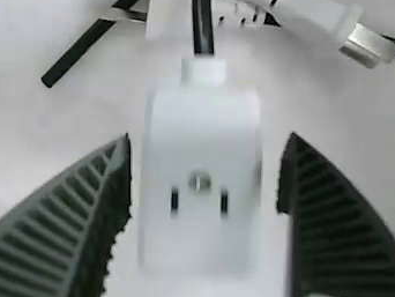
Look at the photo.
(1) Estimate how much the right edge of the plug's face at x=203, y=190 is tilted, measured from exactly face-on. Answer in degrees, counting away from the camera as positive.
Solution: -3
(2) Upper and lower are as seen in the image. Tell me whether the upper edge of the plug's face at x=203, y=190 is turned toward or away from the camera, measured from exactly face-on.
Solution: Toward the camera
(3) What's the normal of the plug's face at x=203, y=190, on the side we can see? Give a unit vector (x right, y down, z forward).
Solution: (-0.07, 0.21, -0.97)
